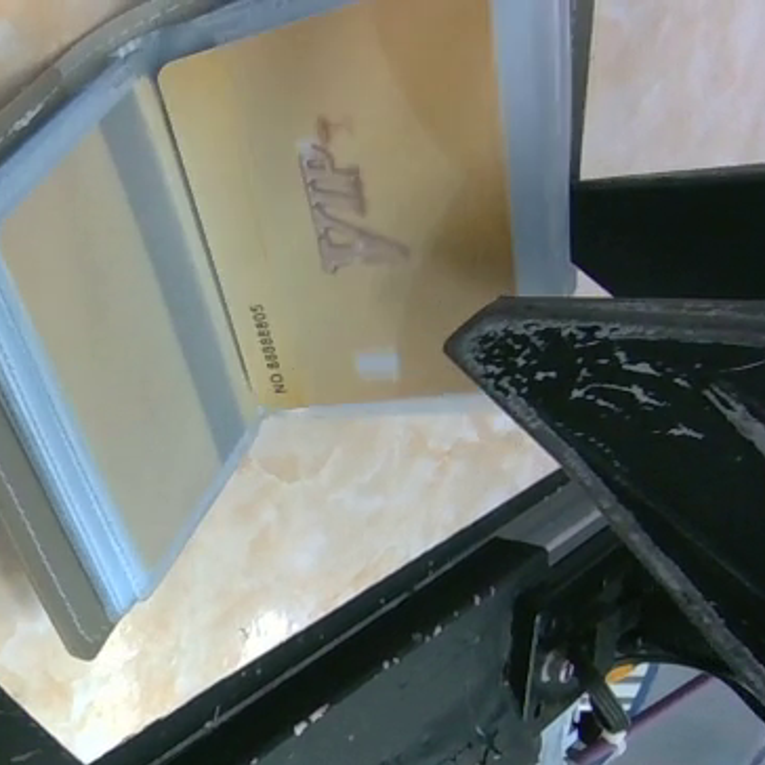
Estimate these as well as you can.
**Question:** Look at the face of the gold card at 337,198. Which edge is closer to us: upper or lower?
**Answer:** the upper edge

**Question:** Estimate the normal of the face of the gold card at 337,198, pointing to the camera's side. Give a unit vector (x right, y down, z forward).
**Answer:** (-0.10, 0.54, -0.84)

